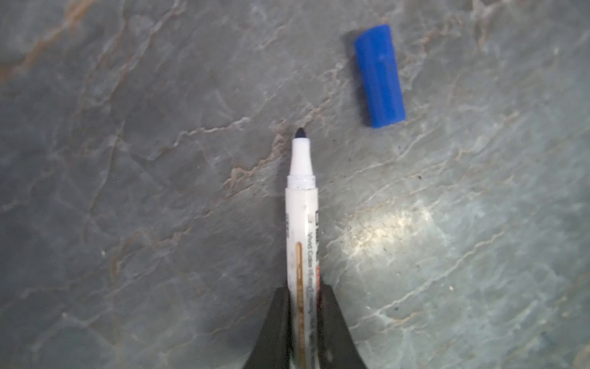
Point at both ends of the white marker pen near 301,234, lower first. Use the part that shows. 303,368 and 300,128
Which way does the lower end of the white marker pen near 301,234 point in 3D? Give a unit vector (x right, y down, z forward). [0.01, 1.00, 0.04]
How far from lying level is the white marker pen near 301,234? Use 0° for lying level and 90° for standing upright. 4°
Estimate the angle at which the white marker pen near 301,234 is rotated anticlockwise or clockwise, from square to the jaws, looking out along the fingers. 1° anticlockwise
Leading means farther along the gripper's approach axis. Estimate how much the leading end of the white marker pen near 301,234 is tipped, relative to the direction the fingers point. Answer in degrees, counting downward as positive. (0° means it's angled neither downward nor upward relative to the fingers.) -65
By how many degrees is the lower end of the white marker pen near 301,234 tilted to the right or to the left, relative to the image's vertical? 1° right
